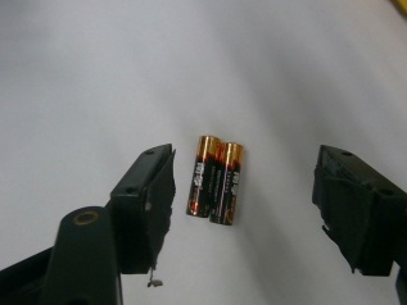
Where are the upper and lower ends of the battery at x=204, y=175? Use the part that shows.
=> x=210, y=135 and x=197, y=216
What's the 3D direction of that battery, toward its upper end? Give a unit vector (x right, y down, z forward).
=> x=0.16, y=-0.98, z=0.13
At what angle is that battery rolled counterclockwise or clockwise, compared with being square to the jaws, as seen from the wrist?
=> 9° CW
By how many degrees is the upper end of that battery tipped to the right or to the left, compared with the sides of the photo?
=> 9° right
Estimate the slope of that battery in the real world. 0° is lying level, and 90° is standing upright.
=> 1°
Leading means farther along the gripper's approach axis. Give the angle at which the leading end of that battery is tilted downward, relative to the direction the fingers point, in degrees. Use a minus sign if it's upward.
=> -64
